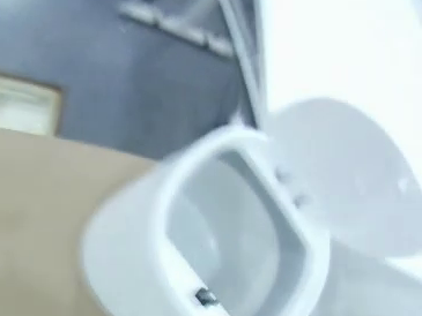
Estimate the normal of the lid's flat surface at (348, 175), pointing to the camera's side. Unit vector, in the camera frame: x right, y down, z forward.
[-0.70, 0.61, -0.39]

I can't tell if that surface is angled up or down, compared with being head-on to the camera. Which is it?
Down.

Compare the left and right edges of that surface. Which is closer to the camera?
The right edge.

